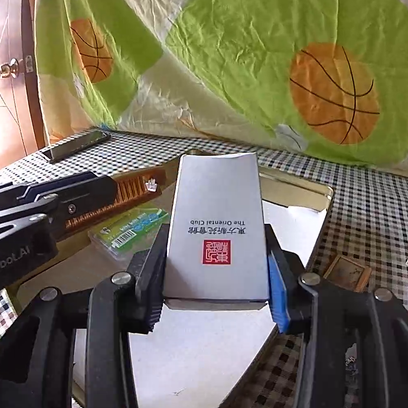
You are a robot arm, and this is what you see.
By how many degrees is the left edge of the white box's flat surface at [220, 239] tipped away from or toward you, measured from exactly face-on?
1 degree away
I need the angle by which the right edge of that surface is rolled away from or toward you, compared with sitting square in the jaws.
2 degrees toward
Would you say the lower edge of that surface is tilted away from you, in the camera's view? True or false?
false
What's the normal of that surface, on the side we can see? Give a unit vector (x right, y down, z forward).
[-0.07, -0.53, -0.84]
